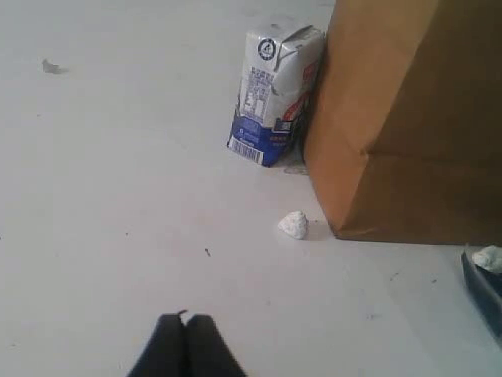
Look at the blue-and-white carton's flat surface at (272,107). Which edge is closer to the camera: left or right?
right
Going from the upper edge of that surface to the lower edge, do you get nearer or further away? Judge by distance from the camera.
further away
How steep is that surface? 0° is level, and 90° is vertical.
86°
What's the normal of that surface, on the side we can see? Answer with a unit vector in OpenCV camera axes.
x=-0.34, y=0.59, z=-0.74
